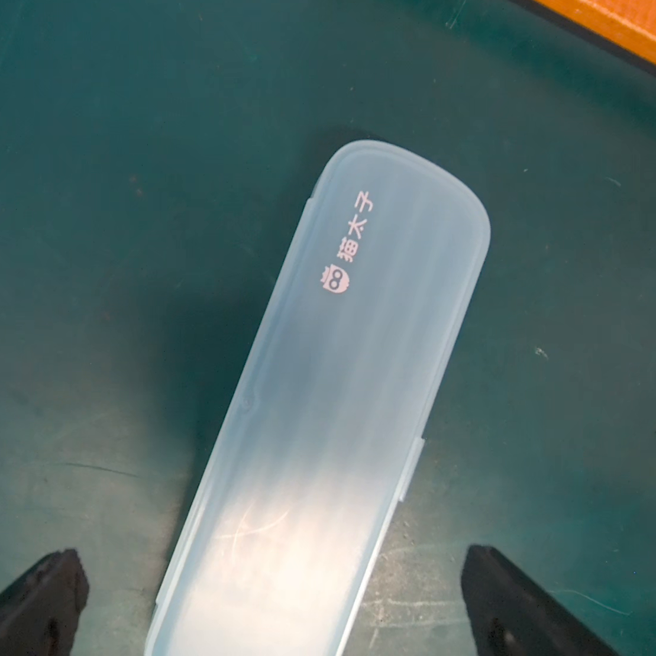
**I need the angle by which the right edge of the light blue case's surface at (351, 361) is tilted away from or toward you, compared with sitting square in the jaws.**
7° away from me

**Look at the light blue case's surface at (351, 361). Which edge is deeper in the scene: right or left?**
the right edge

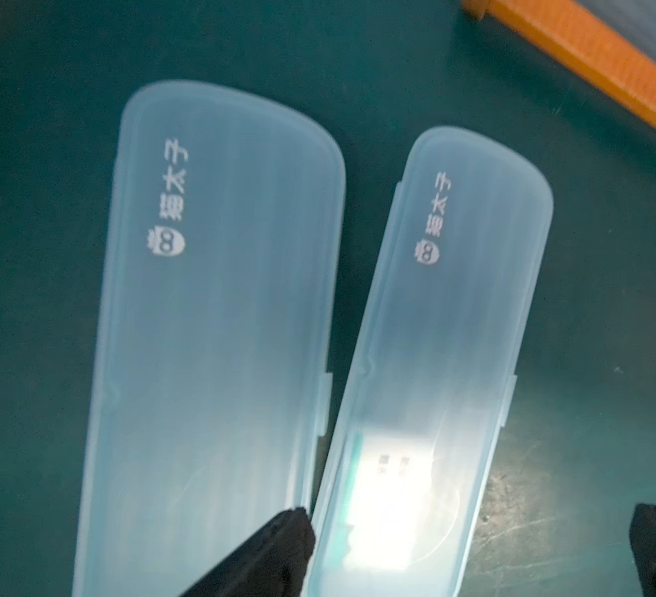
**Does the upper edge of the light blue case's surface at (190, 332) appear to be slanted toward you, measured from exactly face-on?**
yes

